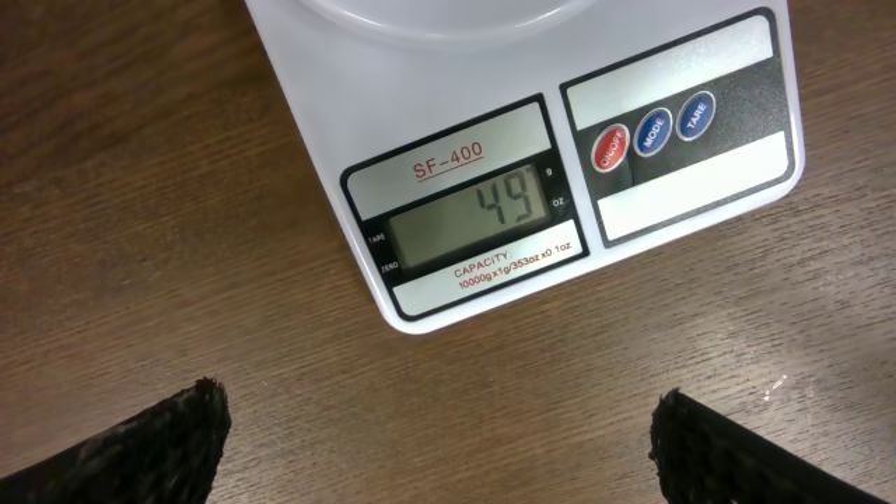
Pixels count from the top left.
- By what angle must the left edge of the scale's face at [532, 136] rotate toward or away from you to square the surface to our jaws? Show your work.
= Normal (right, down, forward): x=0.06, y=0.26, z=-0.96
Line between the fingertips: x=1.00, y=0.01, z=0.00
Result: Turn it 3° away from me.
